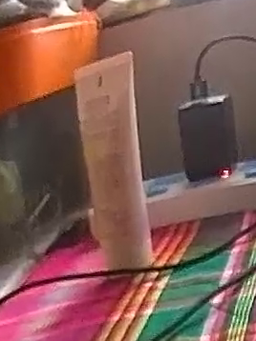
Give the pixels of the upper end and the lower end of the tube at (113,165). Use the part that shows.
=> (102,58) and (131,272)
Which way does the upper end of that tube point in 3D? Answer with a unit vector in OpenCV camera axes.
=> (-0.21, -0.97, -0.08)
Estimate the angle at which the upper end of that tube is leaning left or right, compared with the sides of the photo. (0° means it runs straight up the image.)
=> Left by 8°
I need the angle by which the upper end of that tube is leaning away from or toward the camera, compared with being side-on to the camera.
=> Toward by 4°
